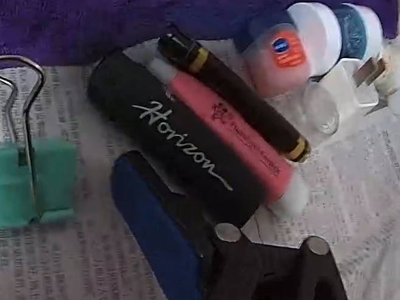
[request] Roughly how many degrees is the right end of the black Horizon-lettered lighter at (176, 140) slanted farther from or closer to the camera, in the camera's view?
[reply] farther by 7°
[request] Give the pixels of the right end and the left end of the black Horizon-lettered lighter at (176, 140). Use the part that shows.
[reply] (253, 214) and (94, 68)
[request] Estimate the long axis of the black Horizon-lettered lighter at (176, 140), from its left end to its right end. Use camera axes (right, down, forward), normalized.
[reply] (0.74, 0.65, 0.18)
